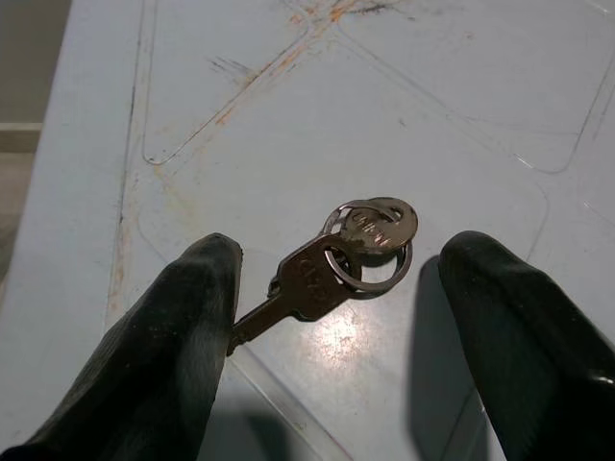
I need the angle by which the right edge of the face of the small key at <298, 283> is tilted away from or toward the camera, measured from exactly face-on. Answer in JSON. {"direction": "away", "degrees": 5}
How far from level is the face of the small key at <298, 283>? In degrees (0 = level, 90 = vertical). 12°
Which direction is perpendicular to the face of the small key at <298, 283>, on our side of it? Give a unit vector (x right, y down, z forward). x=0.11, y=-0.22, z=-0.97
